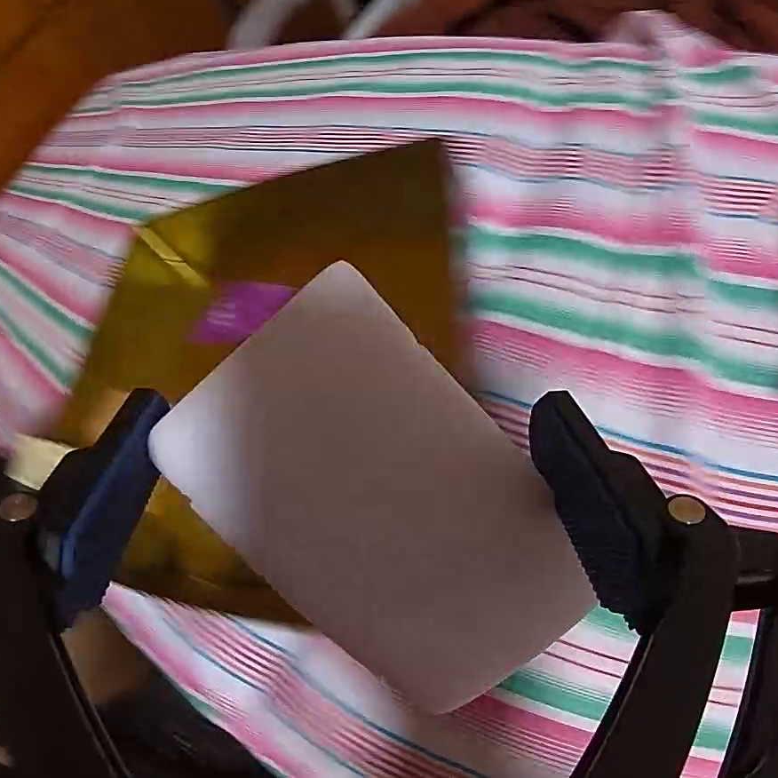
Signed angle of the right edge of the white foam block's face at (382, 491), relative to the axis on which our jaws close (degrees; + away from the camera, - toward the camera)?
0
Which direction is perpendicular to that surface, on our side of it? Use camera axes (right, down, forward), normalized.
(0.07, -0.10, -0.99)
